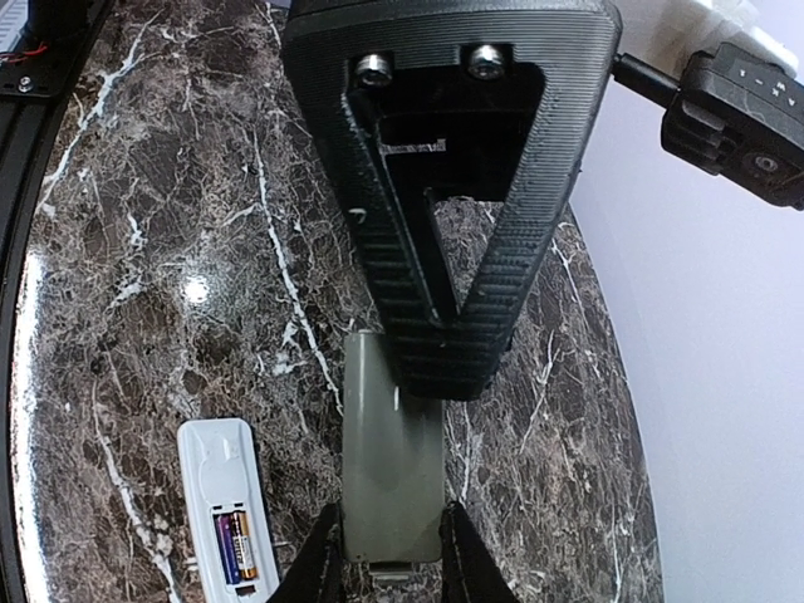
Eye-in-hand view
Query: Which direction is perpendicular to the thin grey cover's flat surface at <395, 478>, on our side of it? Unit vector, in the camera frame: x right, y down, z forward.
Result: x=0.09, y=-0.21, z=-0.97
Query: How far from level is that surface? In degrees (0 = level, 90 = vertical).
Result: 31°
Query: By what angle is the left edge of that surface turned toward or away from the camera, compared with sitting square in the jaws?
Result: 4° toward
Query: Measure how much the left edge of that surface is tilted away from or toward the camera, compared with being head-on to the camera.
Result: 4° toward
